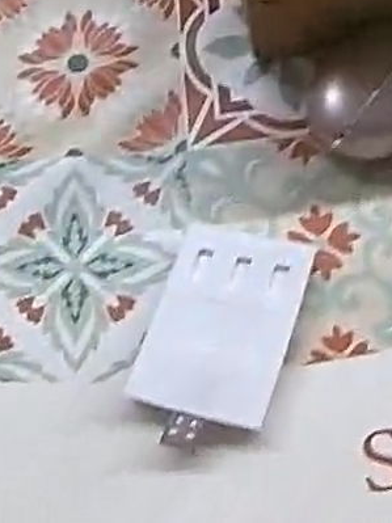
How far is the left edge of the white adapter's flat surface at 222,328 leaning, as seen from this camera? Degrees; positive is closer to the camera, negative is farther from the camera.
-4
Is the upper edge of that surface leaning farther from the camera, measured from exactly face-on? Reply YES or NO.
YES
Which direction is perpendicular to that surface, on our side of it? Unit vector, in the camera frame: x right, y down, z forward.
x=-0.10, y=-0.32, z=-0.94
